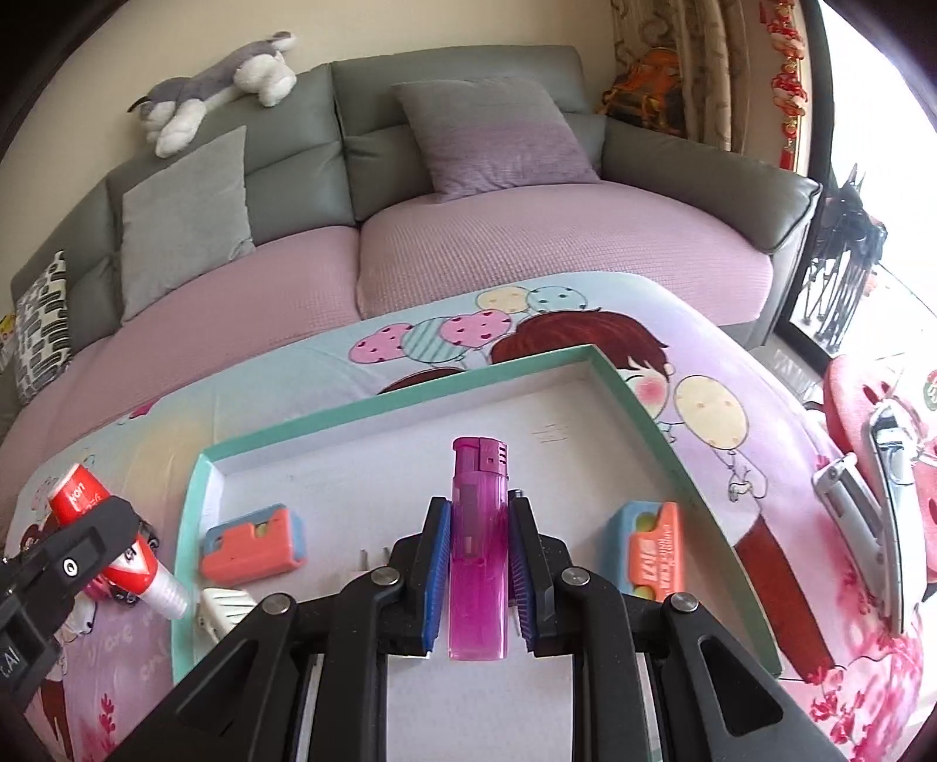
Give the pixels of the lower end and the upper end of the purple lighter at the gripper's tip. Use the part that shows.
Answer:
x=479, y=660 and x=476, y=437
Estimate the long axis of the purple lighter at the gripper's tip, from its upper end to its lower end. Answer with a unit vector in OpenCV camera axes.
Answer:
[0.00, 0.87, -0.50]
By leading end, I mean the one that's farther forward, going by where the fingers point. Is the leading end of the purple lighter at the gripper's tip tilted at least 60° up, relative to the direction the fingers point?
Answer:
no
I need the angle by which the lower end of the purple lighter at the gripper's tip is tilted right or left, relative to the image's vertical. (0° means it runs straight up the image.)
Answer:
1° right
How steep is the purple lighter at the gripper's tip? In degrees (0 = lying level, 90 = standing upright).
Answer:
17°
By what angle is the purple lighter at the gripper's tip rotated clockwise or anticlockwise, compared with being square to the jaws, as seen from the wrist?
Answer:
1° anticlockwise
